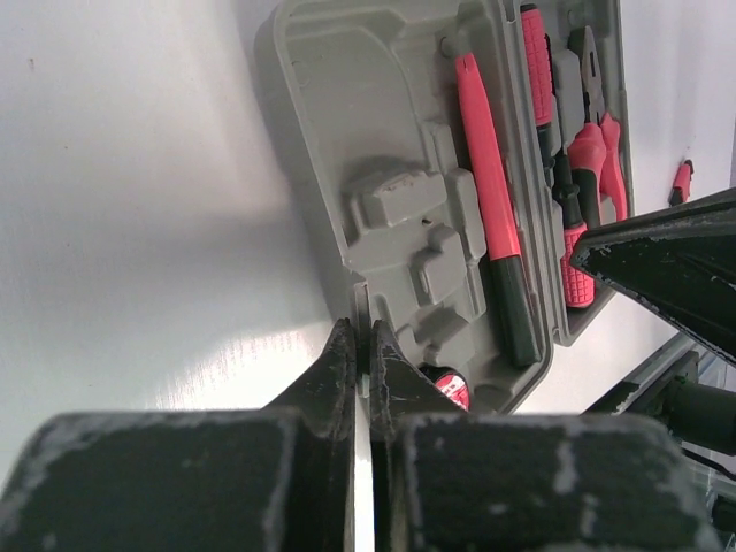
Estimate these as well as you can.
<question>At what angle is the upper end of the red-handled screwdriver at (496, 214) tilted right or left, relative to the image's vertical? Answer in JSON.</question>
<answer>{"direction": "left", "degrees": 11}</answer>
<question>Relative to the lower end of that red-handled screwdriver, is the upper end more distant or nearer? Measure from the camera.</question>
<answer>nearer</answer>
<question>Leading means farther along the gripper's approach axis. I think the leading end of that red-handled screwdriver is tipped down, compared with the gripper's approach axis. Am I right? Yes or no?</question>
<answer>no</answer>
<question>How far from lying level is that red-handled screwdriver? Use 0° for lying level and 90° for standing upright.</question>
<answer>1 degree</answer>
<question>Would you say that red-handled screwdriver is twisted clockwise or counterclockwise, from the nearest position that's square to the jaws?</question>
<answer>counterclockwise</answer>
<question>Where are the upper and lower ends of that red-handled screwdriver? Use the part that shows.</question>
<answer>(465, 55) and (525, 366)</answer>
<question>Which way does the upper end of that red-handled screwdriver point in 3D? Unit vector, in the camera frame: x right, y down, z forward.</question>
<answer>(-0.28, -0.89, -0.35)</answer>
